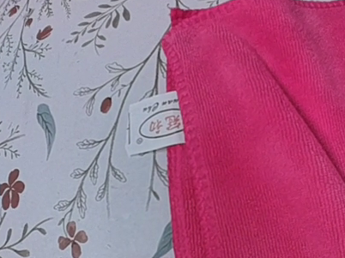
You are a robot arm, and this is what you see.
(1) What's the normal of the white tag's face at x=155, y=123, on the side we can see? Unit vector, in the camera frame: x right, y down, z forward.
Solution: x=-0.33, y=-0.35, z=-0.88
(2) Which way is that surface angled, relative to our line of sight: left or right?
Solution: Left
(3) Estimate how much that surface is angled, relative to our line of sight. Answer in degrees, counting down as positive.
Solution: -23
